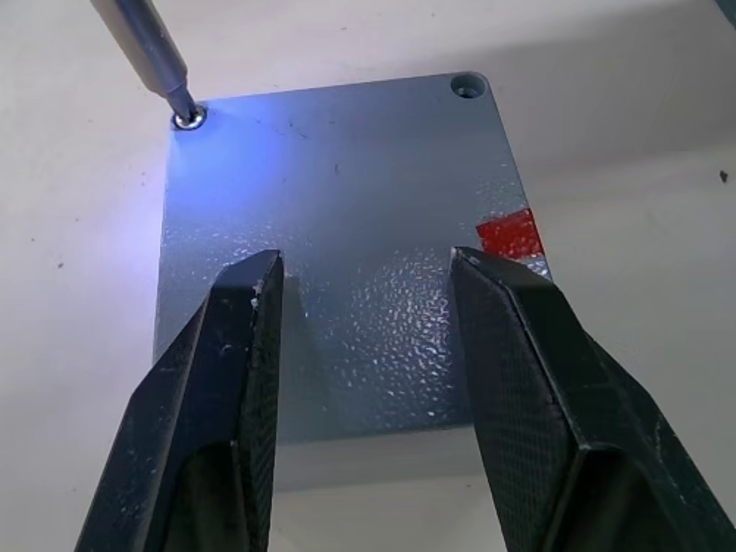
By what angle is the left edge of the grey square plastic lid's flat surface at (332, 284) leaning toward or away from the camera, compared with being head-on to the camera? 4 deg away from the camera
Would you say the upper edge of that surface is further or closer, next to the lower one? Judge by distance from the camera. Further
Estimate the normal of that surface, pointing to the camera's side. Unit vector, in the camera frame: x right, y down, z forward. (0.00, -0.39, -0.92)
